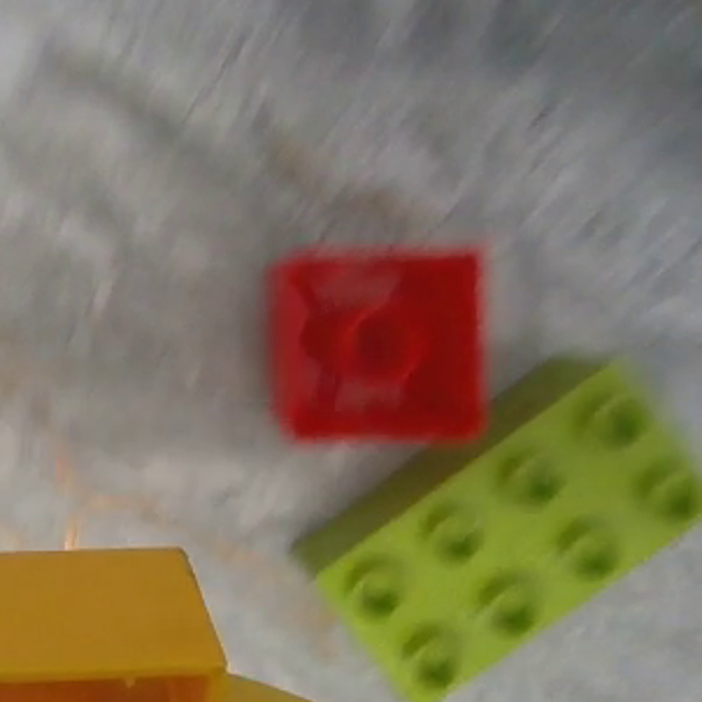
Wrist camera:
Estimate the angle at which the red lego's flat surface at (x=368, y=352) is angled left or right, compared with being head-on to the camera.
6 degrees right.
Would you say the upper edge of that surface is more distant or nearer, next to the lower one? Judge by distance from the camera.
Nearer.
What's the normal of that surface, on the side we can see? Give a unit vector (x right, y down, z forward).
(0.08, 0.18, -0.98)
